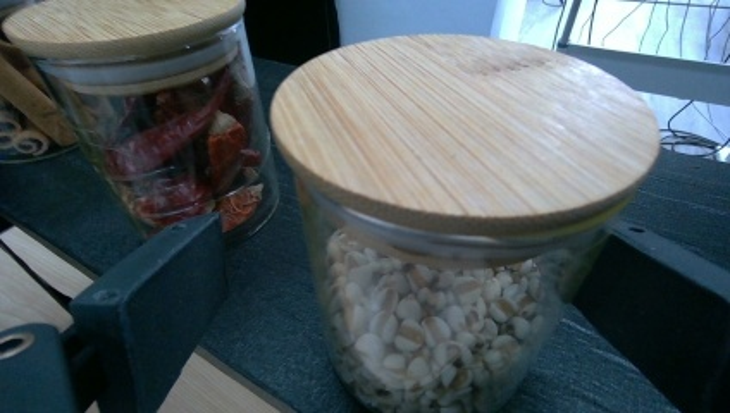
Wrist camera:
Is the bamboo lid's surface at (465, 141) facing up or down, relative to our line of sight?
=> up
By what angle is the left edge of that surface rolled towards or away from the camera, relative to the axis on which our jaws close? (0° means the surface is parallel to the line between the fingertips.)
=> 1 deg away from the camera
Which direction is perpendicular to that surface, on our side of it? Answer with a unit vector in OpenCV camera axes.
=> [-0.01, -0.74, -0.68]
